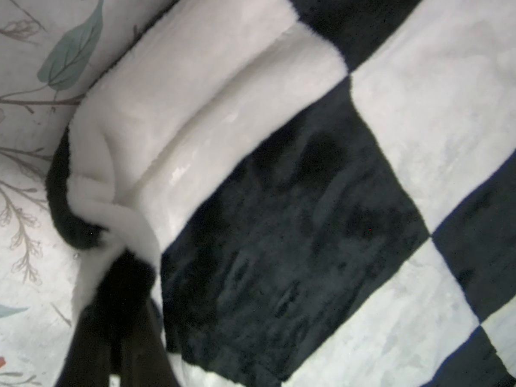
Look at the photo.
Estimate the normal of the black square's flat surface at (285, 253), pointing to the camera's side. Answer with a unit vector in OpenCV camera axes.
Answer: (0.62, 0.46, -0.64)
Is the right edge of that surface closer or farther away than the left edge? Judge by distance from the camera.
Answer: Farther away.
